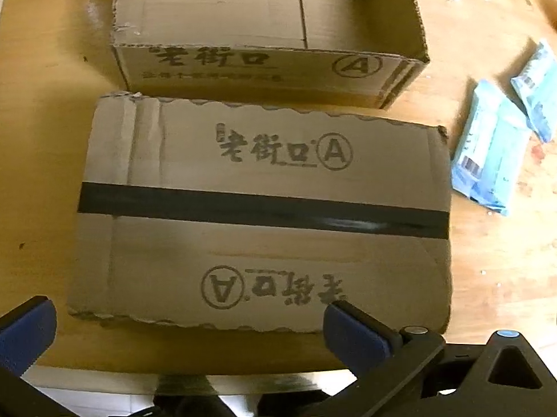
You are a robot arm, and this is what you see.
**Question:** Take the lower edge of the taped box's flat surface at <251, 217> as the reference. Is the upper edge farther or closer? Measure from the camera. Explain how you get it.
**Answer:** Normal (right, down, forward): (0.19, -0.21, -0.96)
Result: farther

